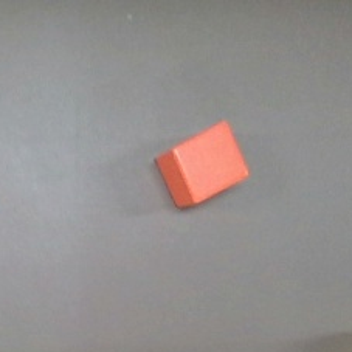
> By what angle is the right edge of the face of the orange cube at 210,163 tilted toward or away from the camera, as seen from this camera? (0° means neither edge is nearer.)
away by 22 degrees
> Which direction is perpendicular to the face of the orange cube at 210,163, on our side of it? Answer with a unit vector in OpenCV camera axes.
(0.32, -0.02, -0.95)
